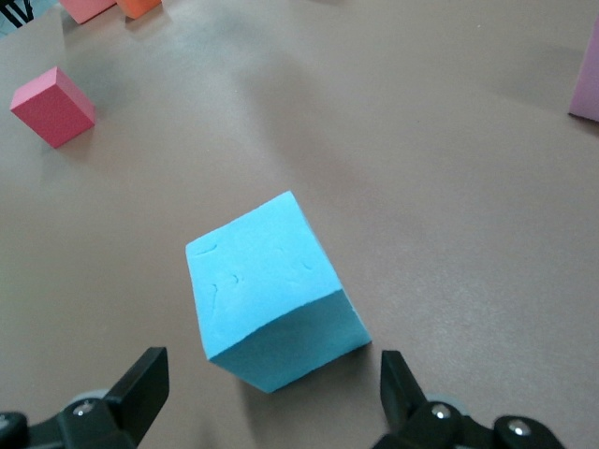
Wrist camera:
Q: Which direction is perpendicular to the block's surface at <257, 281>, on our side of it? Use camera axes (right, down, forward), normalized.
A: [-0.29, -0.58, -0.76]
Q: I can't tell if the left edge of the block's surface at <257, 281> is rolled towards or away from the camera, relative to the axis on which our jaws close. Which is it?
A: away
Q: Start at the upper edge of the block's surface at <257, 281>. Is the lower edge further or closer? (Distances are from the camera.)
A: closer
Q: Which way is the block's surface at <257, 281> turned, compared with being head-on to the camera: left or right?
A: left
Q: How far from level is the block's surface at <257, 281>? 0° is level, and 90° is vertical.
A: 2 deg
